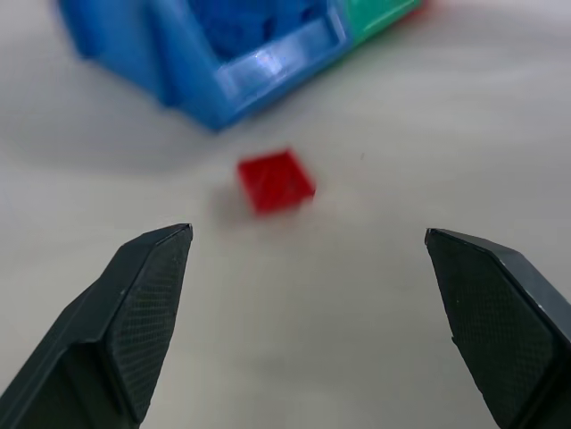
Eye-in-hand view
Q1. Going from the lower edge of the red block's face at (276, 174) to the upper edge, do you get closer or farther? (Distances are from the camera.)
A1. farther

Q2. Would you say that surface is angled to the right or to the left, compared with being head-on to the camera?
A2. left

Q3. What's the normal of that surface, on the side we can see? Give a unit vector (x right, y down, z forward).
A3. [-0.09, -0.63, -0.77]

